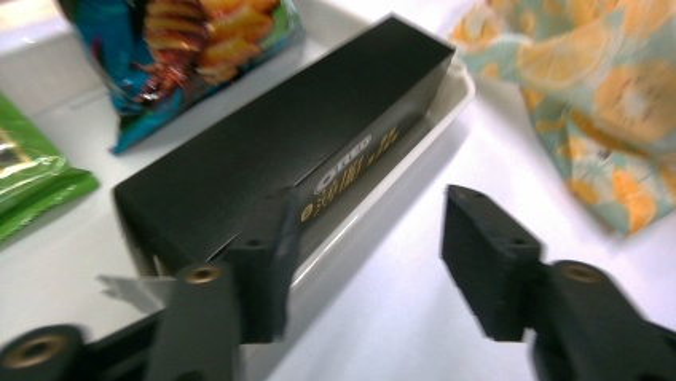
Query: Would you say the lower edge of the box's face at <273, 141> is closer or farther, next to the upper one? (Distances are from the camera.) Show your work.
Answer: Normal (right, down, forward): (0.14, -0.55, -0.82)
Result: closer
